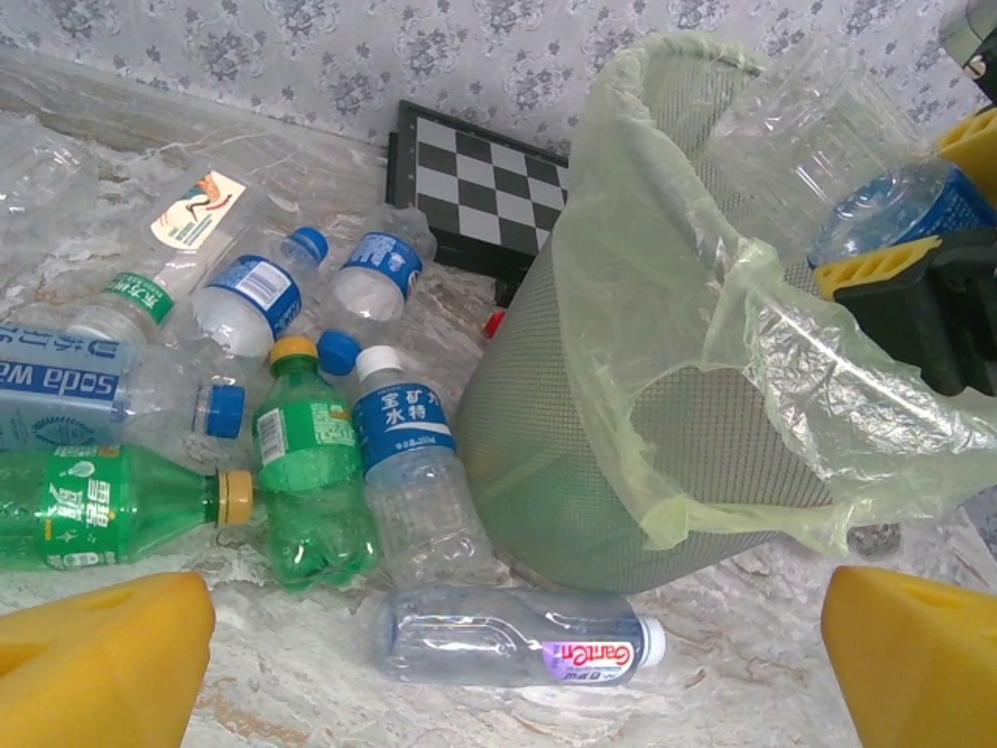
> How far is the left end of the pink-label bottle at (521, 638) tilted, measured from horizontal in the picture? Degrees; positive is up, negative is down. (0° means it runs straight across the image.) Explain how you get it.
Ends: left (380, 630); right (665, 646)
Result: 3
